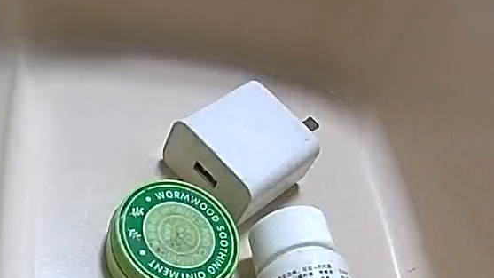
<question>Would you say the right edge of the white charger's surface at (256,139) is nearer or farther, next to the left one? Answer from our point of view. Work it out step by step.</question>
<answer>Normal (right, down, forward): (0.33, -0.64, -0.69)
Result: Farther</answer>
